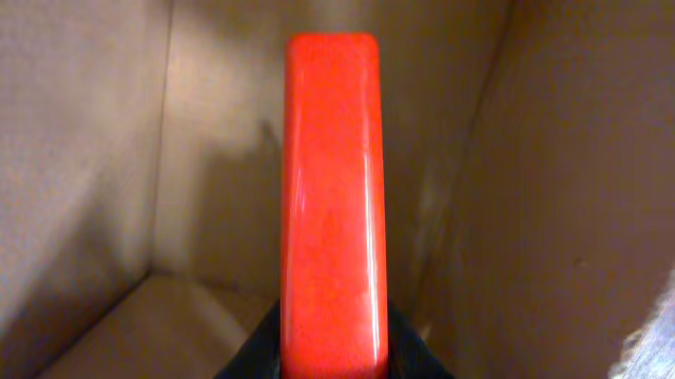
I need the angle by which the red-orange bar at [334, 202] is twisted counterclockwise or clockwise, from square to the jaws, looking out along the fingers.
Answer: clockwise by 1°
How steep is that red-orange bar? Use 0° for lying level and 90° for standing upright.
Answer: 28°
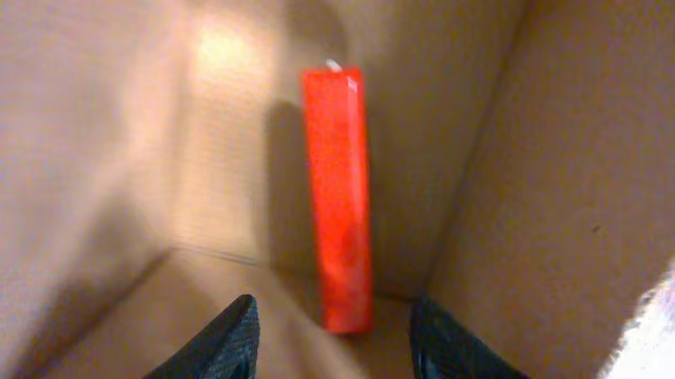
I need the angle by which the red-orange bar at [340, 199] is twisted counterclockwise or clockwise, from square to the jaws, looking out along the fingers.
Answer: counterclockwise by 4°
